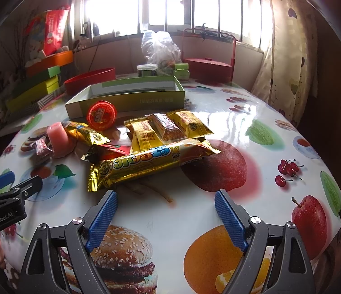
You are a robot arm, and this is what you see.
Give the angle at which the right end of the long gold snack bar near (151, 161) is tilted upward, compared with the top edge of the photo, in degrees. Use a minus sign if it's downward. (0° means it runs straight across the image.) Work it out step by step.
Ends: right (217, 142); left (85, 180)
Result: 16
